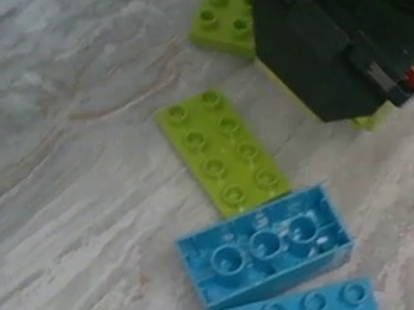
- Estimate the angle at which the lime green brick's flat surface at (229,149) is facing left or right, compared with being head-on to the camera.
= left by 7 deg
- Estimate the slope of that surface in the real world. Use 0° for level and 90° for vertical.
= 2 deg
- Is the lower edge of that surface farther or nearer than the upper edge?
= nearer
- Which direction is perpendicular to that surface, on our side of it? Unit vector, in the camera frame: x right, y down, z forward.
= [-0.14, -0.51, -0.85]
